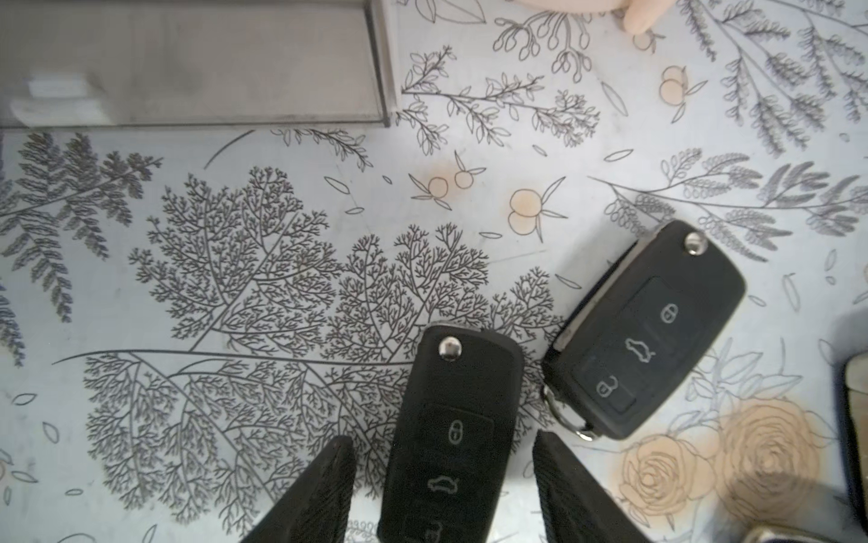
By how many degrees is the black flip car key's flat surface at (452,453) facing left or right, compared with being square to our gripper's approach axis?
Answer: 5° right.
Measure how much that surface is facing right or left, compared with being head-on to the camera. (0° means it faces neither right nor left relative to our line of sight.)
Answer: 7° right.
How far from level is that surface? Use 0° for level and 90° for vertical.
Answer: 2°.
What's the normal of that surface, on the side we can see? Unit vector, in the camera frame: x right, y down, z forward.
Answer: x=0.06, y=-0.06, z=-1.00
